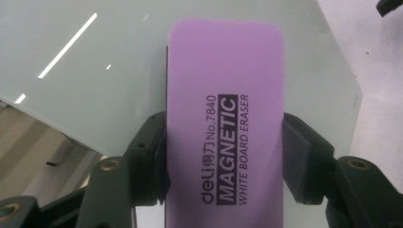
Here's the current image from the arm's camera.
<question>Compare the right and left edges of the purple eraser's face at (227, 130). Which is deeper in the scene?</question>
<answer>The right edge.</answer>
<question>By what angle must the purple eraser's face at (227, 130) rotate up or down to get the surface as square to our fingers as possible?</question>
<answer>Turn it 21 degrees down.</answer>
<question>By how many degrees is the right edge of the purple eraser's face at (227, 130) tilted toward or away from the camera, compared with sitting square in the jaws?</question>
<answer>5 degrees away from the camera.</answer>
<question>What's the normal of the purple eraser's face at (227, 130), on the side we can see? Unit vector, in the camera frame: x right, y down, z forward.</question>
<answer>x=0.08, y=-0.05, z=-1.00</answer>
